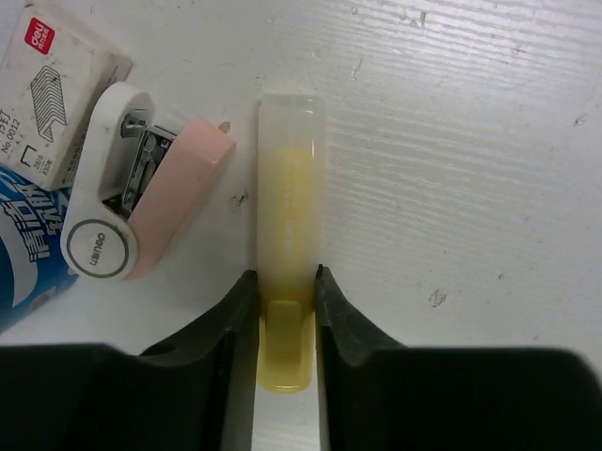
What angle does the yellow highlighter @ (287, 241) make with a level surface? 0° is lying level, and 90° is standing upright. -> 6 deg.
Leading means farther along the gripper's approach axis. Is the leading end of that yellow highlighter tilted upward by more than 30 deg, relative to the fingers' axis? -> Yes.
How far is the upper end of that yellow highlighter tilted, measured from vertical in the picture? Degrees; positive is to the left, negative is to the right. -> 0
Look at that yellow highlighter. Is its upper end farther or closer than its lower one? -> Closer.
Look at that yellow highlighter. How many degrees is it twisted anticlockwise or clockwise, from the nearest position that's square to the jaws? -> Clockwise by 2 deg.
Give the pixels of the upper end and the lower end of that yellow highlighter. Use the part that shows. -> (288, 95) and (287, 392)
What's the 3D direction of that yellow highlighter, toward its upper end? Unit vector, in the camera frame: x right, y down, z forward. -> (0.01, -0.99, -0.15)
